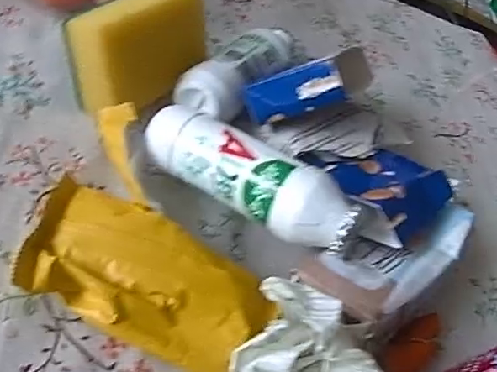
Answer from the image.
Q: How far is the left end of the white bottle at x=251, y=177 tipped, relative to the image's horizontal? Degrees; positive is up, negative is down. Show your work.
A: Ends: left x=149, y=121; right x=351, y=236
Result: 30
